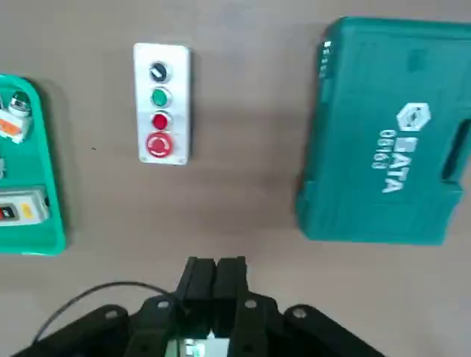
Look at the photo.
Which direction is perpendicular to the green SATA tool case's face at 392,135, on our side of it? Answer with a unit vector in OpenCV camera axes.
[0.01, 0.38, -0.93]

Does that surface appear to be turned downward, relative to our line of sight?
yes

